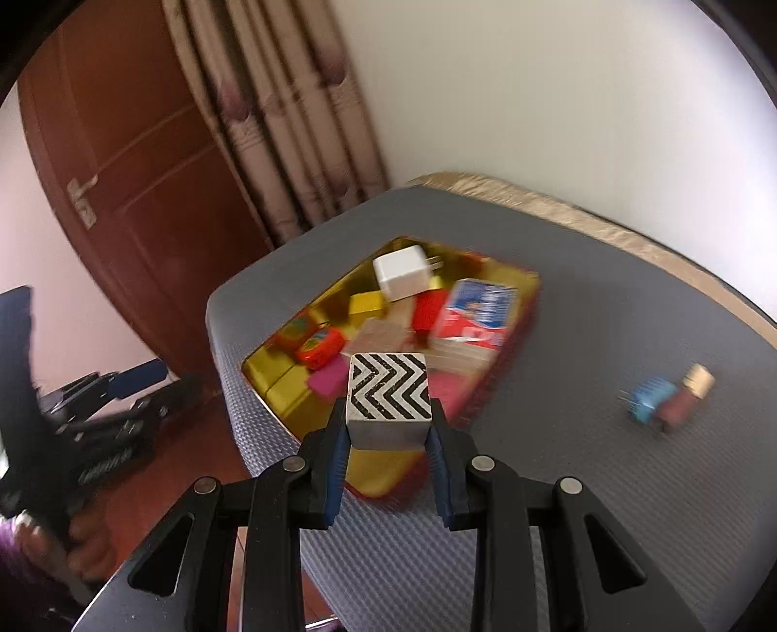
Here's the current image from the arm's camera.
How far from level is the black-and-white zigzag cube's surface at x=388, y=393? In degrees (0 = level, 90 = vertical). 13°
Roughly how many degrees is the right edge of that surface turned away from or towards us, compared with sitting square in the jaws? 1° towards
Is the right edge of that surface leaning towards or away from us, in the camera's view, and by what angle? 1° towards
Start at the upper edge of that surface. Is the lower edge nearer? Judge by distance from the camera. yes
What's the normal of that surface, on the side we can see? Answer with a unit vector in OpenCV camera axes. (-0.02, -0.75, -0.66)
